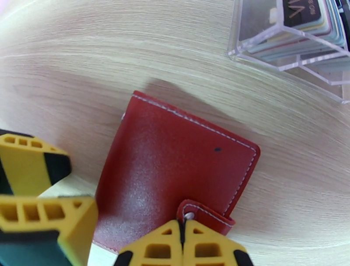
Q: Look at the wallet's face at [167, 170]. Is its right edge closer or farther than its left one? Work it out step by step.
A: Normal (right, down, forward): [-0.10, 0.02, -0.99]
Result: closer
